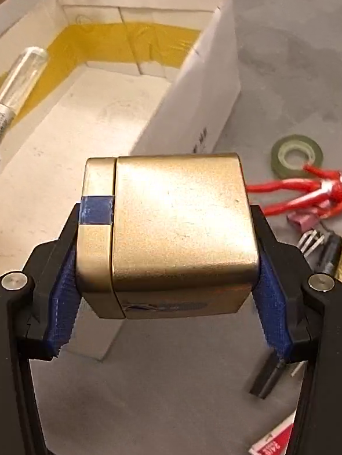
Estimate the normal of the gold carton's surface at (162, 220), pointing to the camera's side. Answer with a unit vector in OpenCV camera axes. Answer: (-0.01, -0.44, -0.90)
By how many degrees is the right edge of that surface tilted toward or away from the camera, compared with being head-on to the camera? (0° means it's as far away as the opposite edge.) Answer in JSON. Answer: {"direction": "toward", "degrees": 2}
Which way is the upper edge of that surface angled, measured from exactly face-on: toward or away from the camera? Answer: Away
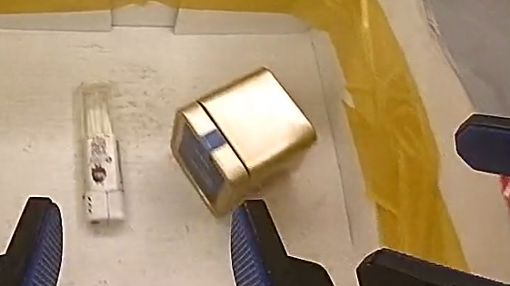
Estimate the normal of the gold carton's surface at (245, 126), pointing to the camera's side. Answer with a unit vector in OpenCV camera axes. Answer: (0.25, -0.41, -0.88)
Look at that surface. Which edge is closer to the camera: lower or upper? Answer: The lower edge
